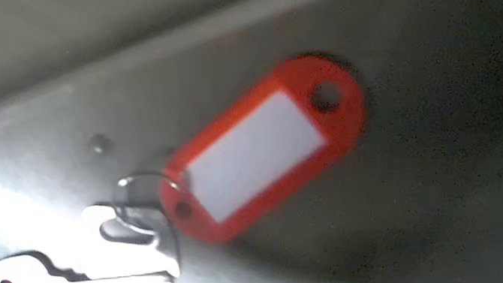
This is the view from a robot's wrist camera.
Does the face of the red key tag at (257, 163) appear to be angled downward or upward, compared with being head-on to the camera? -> Down.
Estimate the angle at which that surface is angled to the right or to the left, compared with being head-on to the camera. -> 1 deg right.
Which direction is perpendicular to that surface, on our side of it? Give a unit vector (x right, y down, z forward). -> [0.00, 0.22, -0.97]
